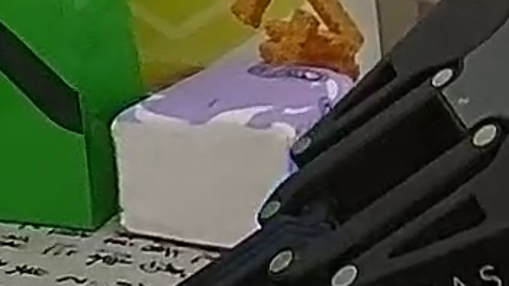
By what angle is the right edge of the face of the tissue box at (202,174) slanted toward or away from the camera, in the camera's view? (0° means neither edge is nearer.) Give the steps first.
Normal (right, down, forward): x=-0.33, y=0.21, z=-0.92
Result: toward the camera by 23°
